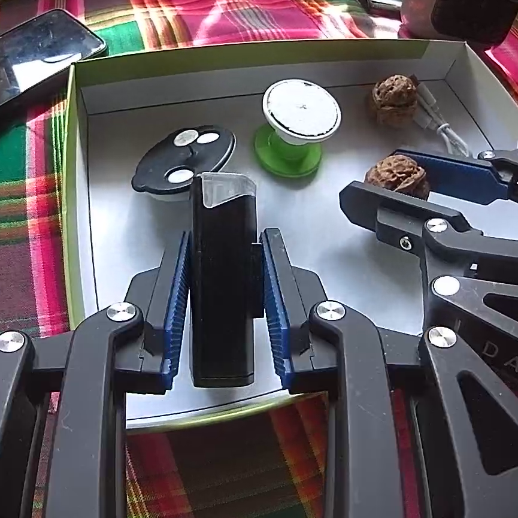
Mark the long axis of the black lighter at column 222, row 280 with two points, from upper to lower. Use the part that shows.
column 224, row 172 and column 221, row 387
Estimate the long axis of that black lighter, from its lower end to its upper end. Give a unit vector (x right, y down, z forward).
x=-0.02, y=-0.99, z=0.15
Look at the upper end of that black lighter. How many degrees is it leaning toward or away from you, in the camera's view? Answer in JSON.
{"direction": "away", "degrees": 6}
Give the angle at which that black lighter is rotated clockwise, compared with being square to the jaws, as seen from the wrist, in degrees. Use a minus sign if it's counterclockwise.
1
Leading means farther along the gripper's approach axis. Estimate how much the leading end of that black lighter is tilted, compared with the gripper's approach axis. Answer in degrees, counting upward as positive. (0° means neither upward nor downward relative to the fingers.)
48
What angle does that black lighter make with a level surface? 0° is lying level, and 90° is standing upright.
12 degrees
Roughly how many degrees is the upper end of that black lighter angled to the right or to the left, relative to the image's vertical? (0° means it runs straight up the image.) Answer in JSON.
{"direction": "right", "degrees": 1}
